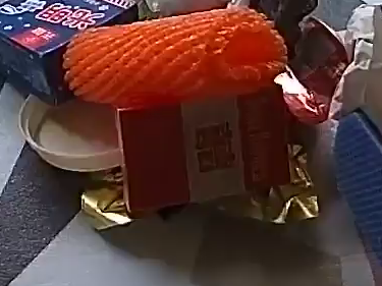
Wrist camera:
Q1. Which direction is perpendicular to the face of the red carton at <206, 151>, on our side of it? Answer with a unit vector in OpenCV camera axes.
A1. x=0.21, y=0.21, z=-0.96

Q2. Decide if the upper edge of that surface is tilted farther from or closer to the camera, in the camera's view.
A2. Closer

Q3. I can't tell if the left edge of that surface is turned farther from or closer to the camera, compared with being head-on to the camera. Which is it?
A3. Closer

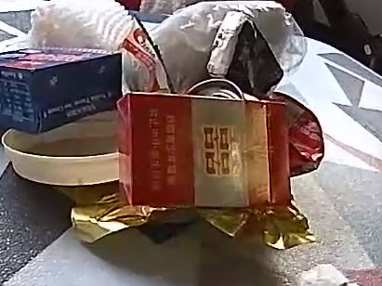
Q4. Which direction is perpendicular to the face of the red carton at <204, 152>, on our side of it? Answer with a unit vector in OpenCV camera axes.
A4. x=0.38, y=-0.17, z=-0.91

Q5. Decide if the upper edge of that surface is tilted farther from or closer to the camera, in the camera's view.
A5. Farther

